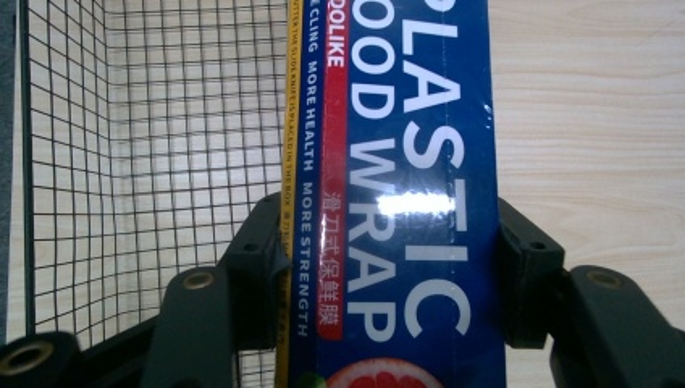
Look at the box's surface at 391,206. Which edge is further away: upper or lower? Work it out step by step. Normal (right, down, forward): [0.13, -0.17, -0.98]
Result: the upper edge
